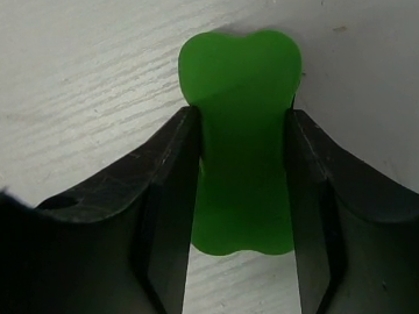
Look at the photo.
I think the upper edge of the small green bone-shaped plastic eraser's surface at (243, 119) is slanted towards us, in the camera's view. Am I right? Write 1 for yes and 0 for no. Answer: 1
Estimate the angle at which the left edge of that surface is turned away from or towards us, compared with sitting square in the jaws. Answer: 0°.
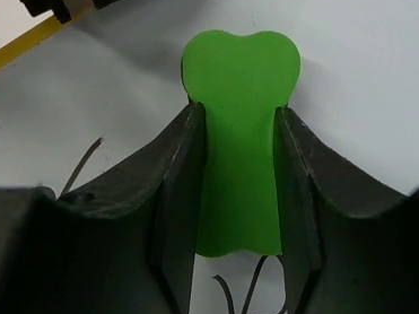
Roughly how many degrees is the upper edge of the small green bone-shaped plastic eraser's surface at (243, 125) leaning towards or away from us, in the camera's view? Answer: Towards by 6°.
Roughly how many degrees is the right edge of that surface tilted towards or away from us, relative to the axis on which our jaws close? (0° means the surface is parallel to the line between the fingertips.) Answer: Away by 4°.
